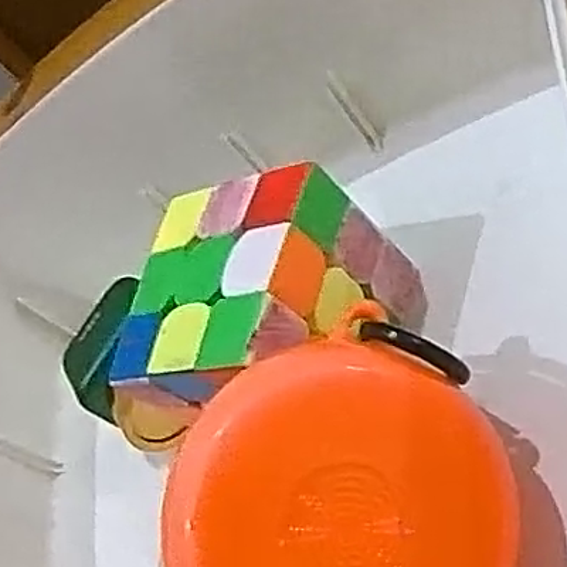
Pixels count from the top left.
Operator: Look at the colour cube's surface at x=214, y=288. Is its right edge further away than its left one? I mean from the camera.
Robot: no
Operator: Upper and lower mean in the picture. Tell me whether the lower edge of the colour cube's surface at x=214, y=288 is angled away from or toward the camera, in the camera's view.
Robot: toward
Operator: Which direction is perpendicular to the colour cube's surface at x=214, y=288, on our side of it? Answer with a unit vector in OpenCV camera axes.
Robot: (-0.61, -0.49, -0.63)
